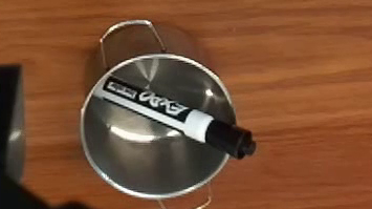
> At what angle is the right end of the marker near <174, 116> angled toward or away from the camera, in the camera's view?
29° toward
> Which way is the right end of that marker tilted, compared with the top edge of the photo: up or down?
down
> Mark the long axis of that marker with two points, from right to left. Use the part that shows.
<255, 150> and <95, 83>
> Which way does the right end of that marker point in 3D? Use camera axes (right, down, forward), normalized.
(0.82, 0.33, -0.47)
